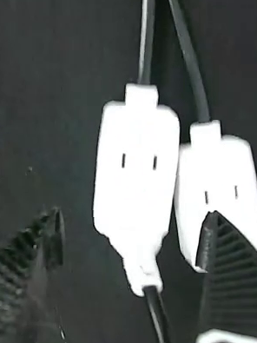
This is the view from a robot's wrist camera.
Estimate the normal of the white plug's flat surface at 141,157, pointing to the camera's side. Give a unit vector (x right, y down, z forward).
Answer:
[0.05, -0.03, -1.00]
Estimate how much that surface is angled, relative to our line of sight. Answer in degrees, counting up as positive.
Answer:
4
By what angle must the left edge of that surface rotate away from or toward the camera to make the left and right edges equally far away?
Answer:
turn it away from the camera by 5°
